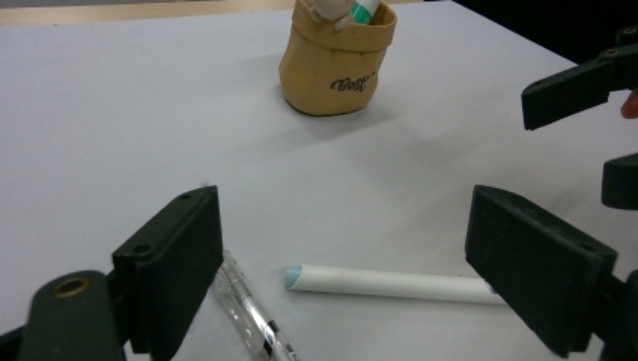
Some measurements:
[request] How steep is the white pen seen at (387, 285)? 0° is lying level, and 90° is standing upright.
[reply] 0 deg.
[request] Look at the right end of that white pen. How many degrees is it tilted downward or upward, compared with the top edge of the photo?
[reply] Down by 4 deg.
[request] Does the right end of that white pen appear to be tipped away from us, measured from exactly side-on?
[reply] Yes.
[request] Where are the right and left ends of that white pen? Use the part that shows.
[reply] (505, 293) and (284, 276)
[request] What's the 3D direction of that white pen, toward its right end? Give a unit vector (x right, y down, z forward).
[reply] (0.98, 0.12, 0.13)
